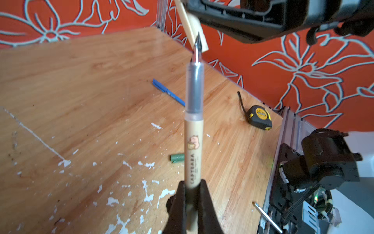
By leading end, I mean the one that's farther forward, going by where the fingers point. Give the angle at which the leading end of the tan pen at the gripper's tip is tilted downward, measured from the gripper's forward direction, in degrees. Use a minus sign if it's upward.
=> -71
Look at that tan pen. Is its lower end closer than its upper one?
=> no
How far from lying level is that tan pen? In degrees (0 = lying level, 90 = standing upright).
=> 46 degrees
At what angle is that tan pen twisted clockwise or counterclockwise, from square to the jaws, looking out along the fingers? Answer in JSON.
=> {"direction": "CW", "degrees": 2}
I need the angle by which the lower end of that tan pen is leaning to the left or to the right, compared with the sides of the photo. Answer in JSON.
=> {"direction": "left", "degrees": 1}
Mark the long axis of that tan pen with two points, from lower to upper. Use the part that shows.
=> <191, 231> and <196, 34>
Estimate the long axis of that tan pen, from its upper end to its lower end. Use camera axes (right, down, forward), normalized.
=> x=-0.02, y=0.99, z=0.16
